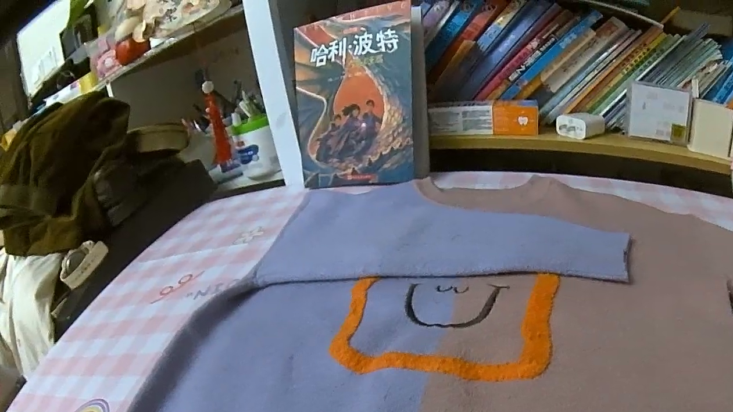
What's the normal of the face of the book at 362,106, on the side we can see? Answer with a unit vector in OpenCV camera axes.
x=-0.53, y=0.20, z=-0.82
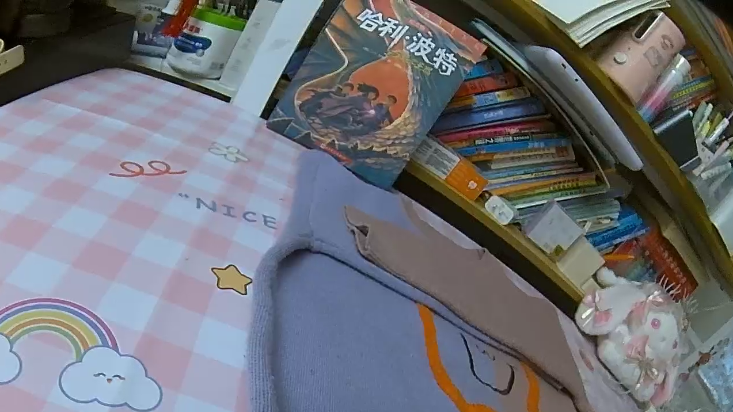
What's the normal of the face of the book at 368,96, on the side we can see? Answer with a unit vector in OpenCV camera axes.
x=-0.03, y=0.13, z=-0.99
